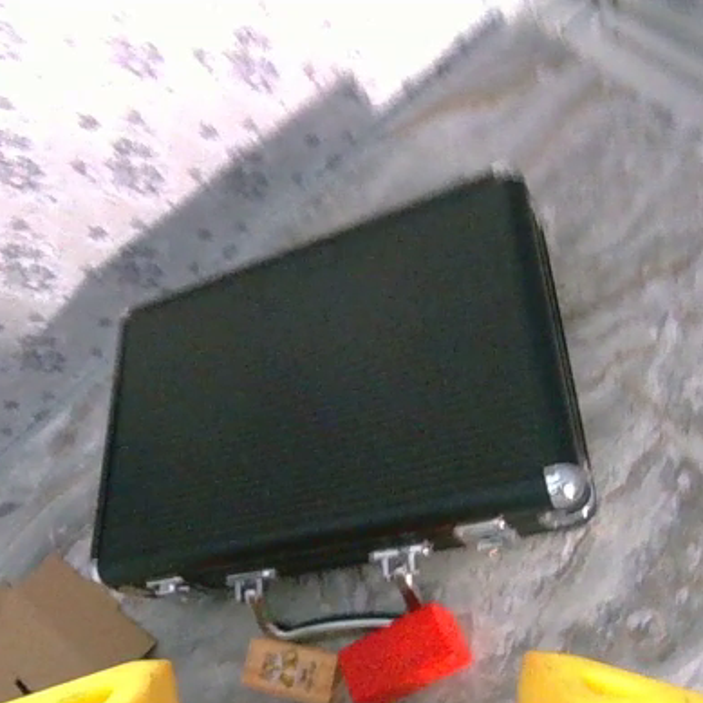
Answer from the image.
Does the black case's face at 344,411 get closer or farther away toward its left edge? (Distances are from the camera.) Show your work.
Normal (right, down, forward): (-0.45, -0.45, -0.77)
Result: farther away
